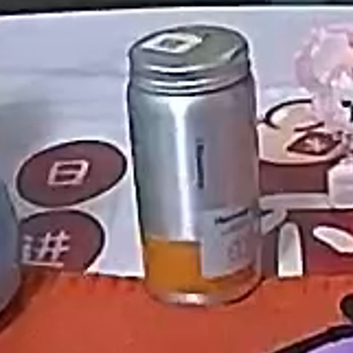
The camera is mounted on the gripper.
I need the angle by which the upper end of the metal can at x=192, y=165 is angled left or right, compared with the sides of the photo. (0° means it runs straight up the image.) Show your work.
Ends: upper x=185, y=26; lower x=201, y=305
Result: 3° left
